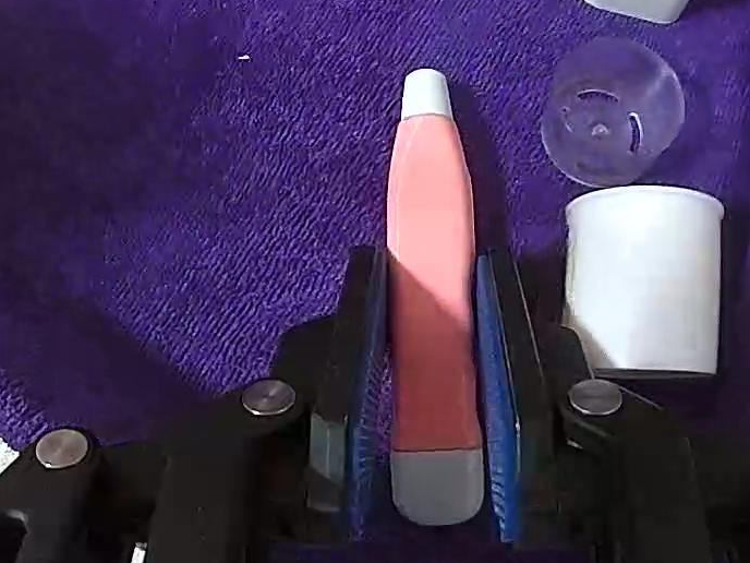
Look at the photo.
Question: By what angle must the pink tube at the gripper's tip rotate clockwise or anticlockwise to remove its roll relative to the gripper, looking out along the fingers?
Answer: Turn it clockwise by 2 deg

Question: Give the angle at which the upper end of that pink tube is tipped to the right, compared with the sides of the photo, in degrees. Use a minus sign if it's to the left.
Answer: -2

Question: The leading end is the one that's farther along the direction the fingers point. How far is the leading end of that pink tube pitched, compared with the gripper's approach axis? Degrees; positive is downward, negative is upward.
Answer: -48

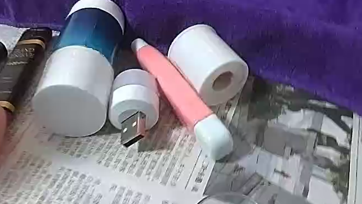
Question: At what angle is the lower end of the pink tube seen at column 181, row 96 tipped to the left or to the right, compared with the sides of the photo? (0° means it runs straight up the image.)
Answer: Right by 38 deg

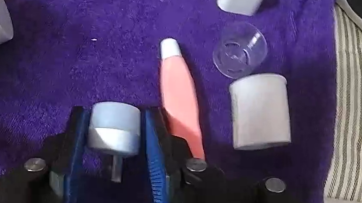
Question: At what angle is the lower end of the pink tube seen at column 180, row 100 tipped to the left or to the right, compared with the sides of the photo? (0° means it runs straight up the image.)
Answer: Right by 15 deg

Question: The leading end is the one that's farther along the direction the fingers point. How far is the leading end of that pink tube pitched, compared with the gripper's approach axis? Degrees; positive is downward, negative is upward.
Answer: -44

